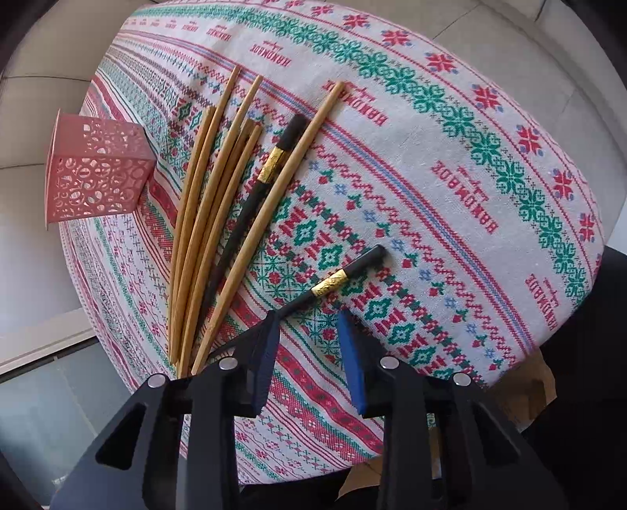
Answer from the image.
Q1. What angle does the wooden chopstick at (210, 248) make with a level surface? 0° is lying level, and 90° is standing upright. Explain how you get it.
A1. Ends: lower (180, 377); upper (260, 125)
Axis, upper to lower (right, down, forward): x=-0.43, y=0.86, z=0.26
Up: x=-0.39, y=0.16, z=-0.91
Result: 4 degrees

